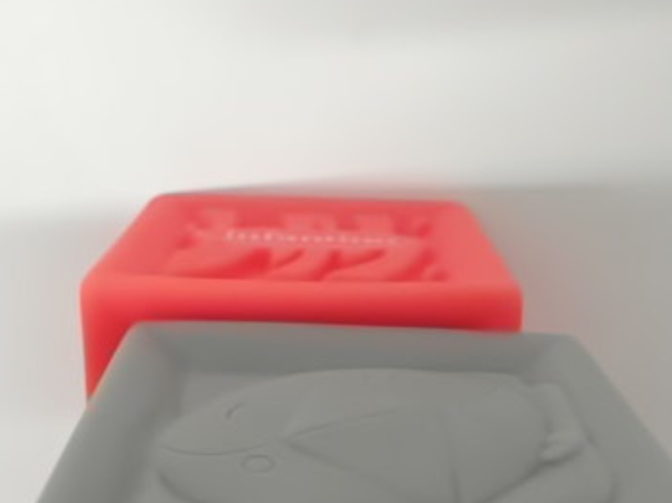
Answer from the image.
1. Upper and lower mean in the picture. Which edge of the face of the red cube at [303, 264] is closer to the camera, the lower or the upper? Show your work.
Normal (right, down, forward): (0.03, -0.96, -0.29)
Result: the lower edge
